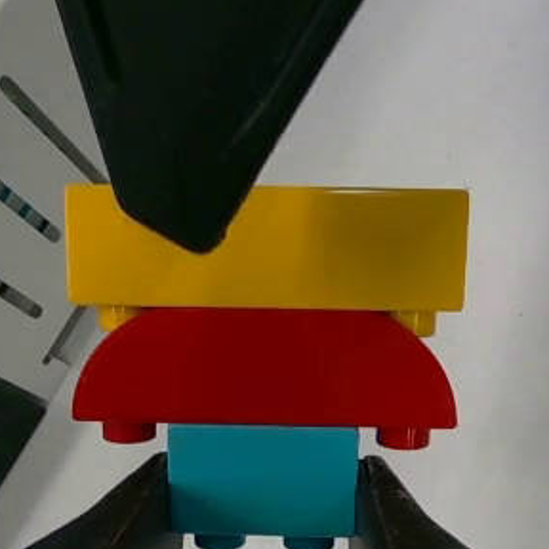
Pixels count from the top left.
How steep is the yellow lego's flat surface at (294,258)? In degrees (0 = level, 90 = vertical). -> 30 degrees.
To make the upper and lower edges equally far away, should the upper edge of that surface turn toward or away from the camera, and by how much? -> Turn it toward the camera by 3 degrees.
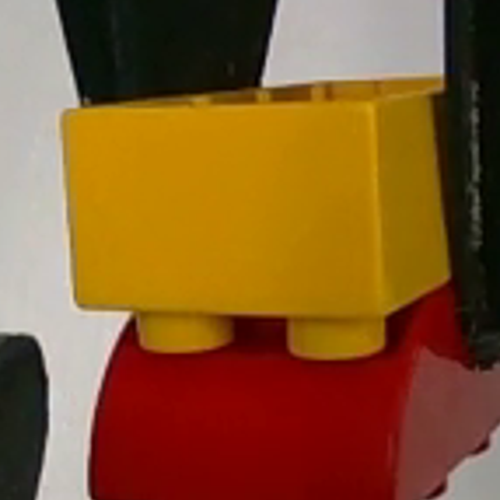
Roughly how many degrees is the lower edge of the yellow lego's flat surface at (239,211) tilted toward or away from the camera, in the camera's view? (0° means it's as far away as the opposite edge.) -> Away by 7 degrees.
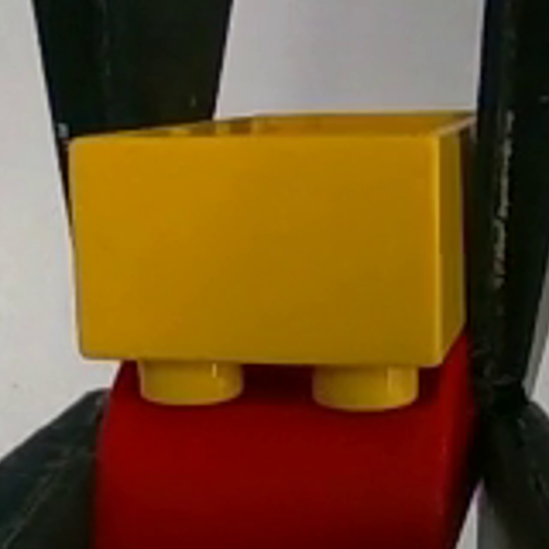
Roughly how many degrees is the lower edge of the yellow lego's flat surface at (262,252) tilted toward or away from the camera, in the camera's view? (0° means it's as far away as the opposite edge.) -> Away by 7 degrees.
